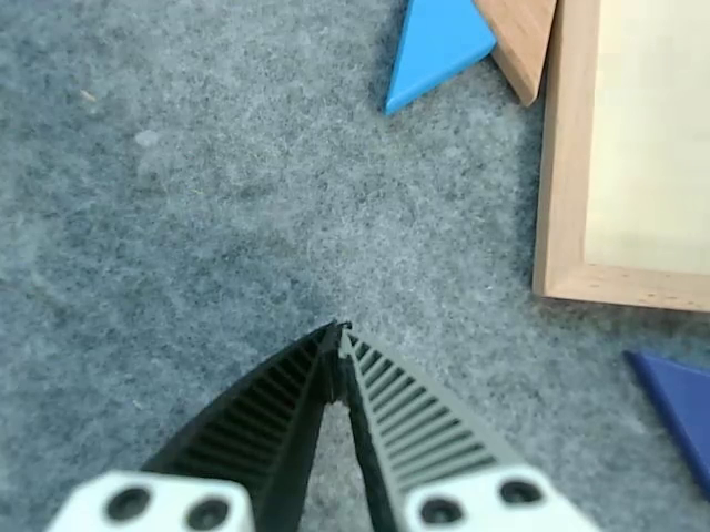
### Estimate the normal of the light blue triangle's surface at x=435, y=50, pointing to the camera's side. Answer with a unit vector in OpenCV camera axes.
x=0.03, y=-0.01, z=-1.00

